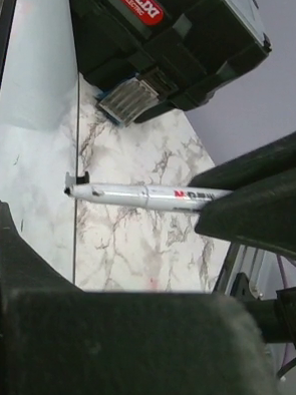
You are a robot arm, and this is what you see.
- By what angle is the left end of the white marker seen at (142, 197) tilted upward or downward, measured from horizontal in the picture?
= 4° up.
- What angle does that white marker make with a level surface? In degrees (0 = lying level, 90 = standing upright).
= 42°.
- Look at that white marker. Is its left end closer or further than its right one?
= Closer.
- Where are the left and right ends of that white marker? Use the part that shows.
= (65, 191) and (230, 203)
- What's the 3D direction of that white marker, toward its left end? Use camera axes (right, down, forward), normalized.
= x=-0.97, y=-0.06, z=-0.25
